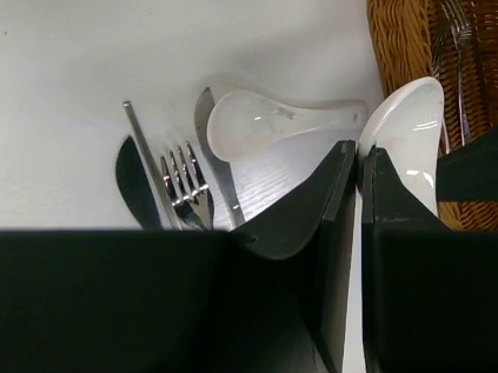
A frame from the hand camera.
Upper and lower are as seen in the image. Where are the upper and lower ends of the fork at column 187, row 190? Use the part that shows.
column 169, row 149 and column 205, row 232
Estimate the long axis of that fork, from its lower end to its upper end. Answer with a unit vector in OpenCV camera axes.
(-0.34, -0.86, -0.38)
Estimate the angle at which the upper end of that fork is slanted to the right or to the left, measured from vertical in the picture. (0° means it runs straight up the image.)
To the left by 24°.
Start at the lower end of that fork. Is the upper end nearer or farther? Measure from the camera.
Nearer.
